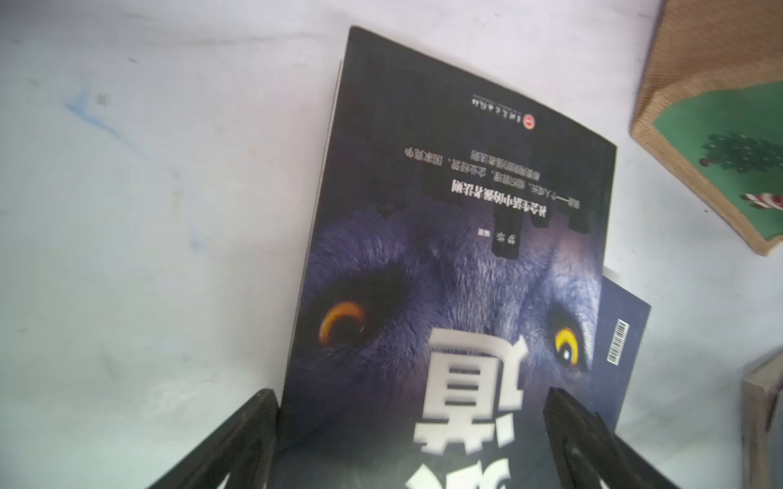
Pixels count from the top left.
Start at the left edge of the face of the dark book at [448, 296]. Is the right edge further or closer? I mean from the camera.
further
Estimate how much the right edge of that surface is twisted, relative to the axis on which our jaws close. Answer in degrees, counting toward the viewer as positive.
-19
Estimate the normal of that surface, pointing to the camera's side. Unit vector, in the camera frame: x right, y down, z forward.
x=0.28, y=-0.06, z=-0.96
